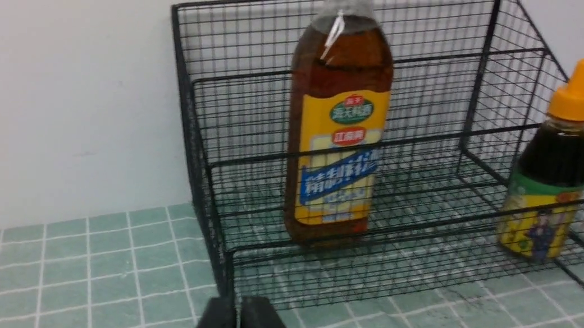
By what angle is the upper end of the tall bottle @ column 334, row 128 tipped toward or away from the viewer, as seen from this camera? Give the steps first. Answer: Ends: upper column 348, row 2; lower column 321, row 243
Axis, lower to upper (right, down, forward): [0.05, -0.87, -0.50]
Result: 27 degrees toward
